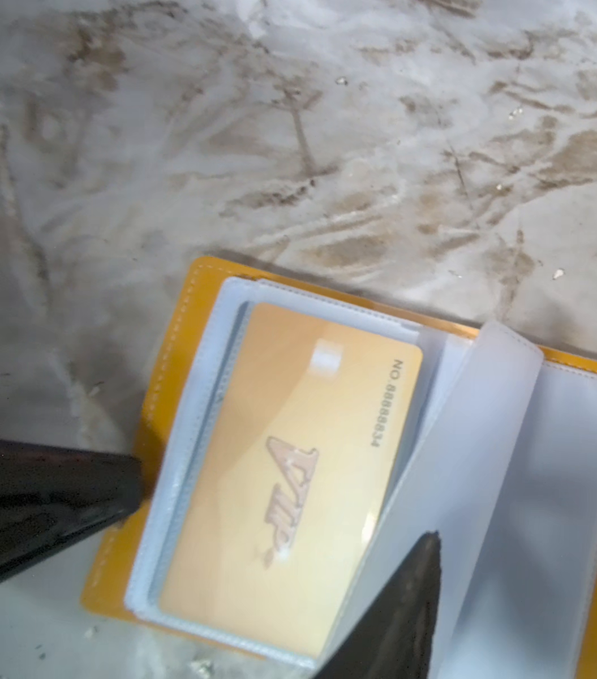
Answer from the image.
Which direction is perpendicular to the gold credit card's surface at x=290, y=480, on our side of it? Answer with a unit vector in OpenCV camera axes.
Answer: (-0.49, -0.12, -0.86)
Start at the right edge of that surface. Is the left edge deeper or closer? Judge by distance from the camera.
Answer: deeper
